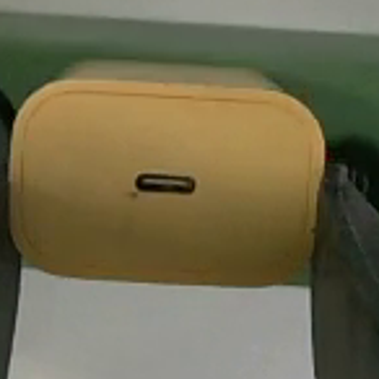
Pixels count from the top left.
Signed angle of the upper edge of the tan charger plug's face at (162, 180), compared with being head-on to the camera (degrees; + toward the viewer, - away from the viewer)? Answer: 21
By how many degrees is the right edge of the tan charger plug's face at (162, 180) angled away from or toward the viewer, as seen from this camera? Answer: 3° toward.
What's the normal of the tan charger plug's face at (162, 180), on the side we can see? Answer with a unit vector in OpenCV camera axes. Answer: [-0.03, 0.37, -0.93]
